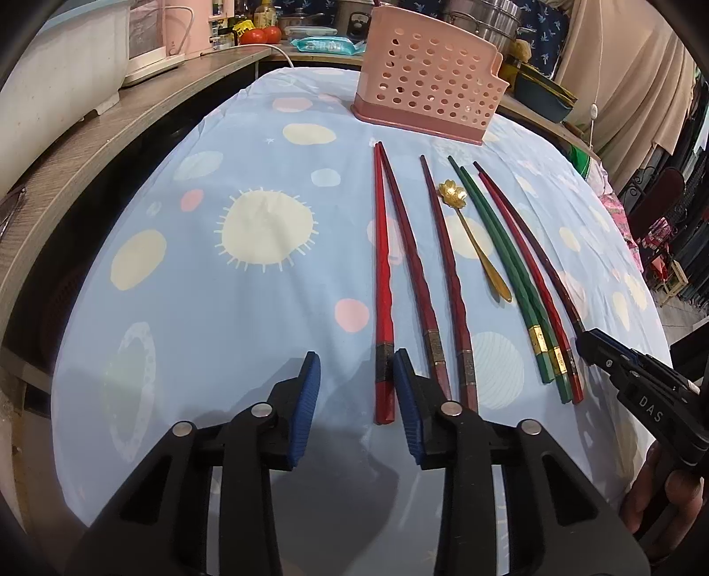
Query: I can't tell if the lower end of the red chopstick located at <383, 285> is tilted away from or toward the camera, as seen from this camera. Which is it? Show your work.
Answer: Ends: lower <385, 424>; upper <376, 147>
Axis, upper to lower (right, down, forward): (-0.03, 0.84, -0.54)
Result: toward
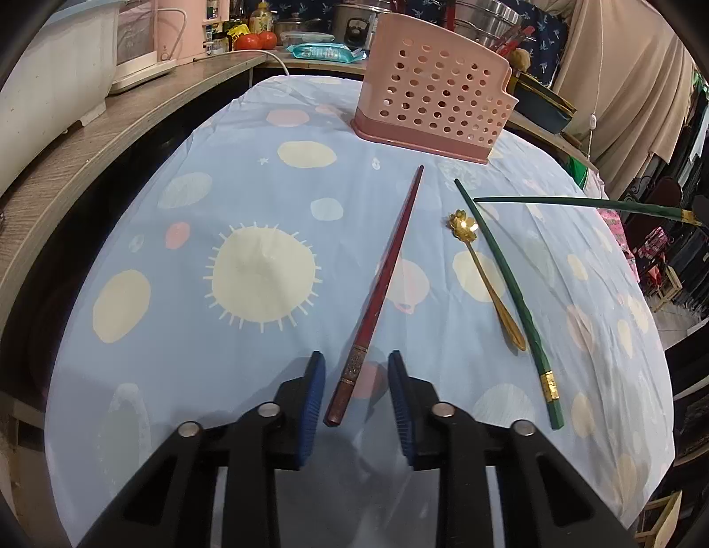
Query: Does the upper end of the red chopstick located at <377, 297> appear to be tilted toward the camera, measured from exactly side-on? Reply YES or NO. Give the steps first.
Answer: Ends: upper <420, 165>; lower <330, 427>
Axis, lower to upper (right, down, forward): (0.31, -0.72, 0.62)
Result: NO
